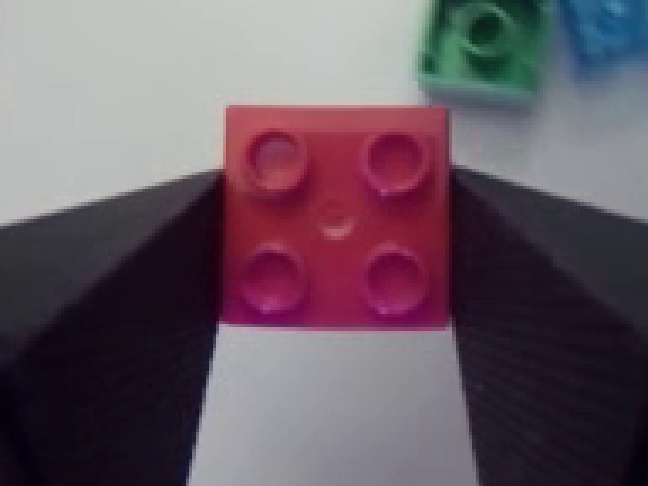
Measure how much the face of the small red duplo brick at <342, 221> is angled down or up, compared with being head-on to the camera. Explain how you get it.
Normal (right, down, forward): x=-0.04, y=0.10, z=-0.99
Result: down by 4°
